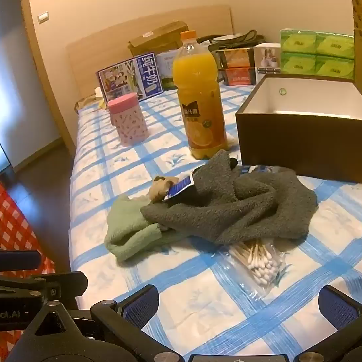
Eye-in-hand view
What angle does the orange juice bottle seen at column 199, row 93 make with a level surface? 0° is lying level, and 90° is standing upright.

82 degrees

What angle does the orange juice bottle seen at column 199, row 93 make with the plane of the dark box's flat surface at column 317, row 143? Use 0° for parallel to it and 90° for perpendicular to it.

8 degrees

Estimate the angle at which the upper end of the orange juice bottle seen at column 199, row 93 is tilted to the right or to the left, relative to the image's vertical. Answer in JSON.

{"direction": "left", "degrees": 10}

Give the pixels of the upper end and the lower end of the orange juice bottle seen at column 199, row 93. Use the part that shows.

column 188, row 30 and column 211, row 158

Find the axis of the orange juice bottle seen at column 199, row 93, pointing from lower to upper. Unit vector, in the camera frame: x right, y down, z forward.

(-0.24, -0.87, -0.42)

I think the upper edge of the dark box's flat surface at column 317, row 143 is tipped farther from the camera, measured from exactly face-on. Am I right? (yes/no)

no

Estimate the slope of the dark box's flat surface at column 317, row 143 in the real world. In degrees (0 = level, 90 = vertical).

90 degrees

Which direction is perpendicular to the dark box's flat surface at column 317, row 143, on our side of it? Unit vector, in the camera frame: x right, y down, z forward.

(-0.39, 0.60, -0.70)

